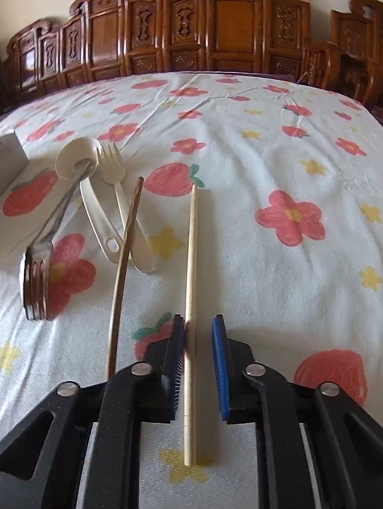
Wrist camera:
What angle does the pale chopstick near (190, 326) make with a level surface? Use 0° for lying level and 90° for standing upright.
0°

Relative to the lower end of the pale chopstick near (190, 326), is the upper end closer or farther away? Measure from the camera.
Farther away

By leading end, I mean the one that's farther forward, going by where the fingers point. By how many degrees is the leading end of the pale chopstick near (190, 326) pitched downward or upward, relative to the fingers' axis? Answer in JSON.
{"direction": "up", "degrees": 42}

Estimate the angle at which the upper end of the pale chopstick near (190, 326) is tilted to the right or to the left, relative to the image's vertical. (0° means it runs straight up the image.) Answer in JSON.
{"direction": "right", "degrees": 1}

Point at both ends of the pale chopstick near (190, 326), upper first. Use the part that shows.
(194, 185) and (189, 466)

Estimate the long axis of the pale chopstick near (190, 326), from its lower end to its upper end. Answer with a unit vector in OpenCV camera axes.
[0.02, -0.82, 0.58]

